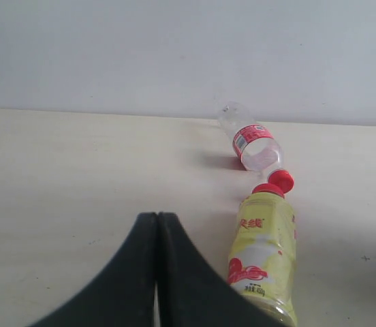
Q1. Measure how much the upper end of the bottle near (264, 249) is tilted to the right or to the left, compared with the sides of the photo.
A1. to the right by 3 degrees

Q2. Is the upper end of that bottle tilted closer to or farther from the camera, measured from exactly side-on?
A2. farther from the camera

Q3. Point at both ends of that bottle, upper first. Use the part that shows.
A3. (267, 183) and (260, 321)

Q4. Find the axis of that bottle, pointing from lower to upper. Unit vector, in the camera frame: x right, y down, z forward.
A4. (0.23, -0.49, 0.84)

